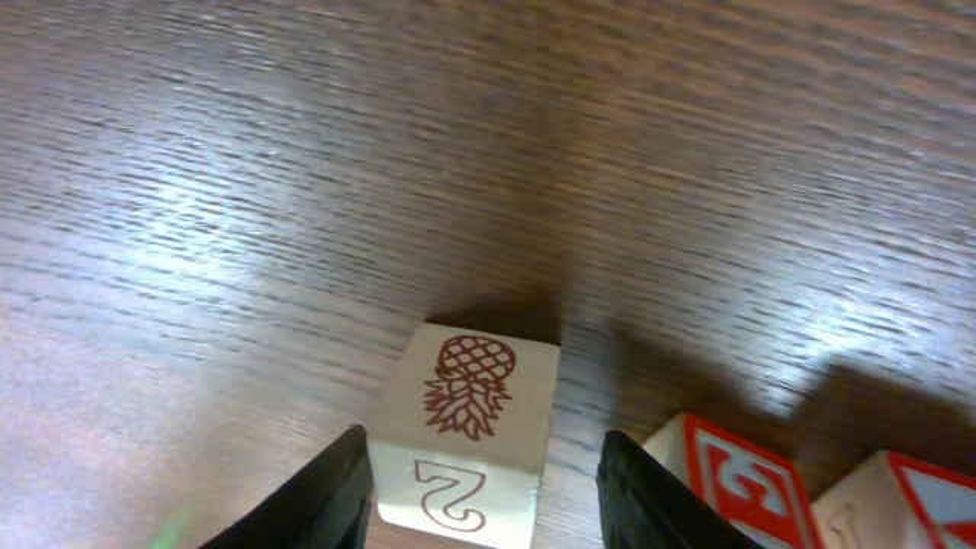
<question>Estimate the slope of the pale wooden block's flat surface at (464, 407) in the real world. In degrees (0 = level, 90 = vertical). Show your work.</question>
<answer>Normal (right, down, forward): x=0.04, y=-0.80, z=-0.59
Up: x=-0.21, y=0.55, z=-0.81
Result: 89°</answer>
